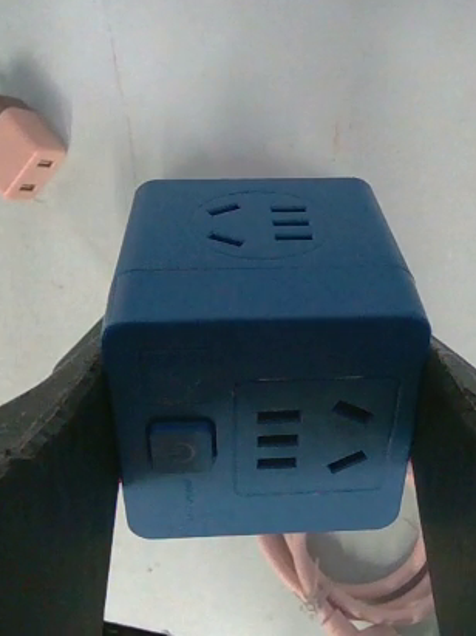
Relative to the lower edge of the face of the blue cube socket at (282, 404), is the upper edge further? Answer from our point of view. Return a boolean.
false
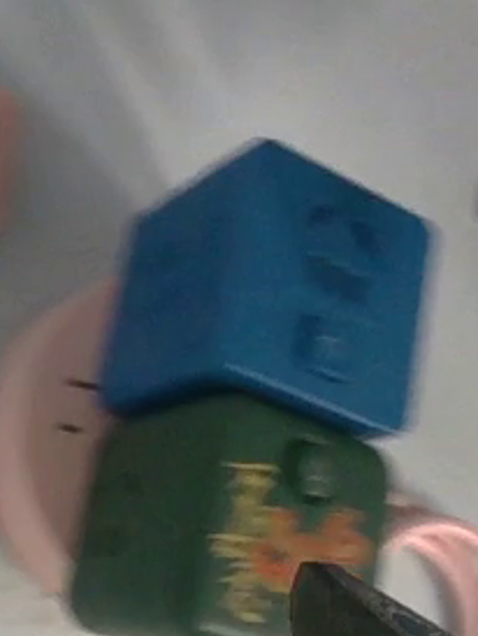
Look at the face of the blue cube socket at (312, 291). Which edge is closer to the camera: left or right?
left
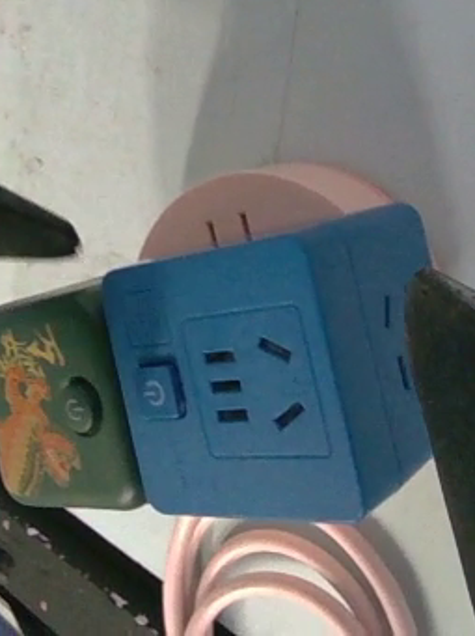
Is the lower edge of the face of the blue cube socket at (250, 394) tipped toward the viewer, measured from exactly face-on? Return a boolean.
false
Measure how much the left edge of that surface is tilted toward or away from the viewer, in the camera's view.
away by 34°
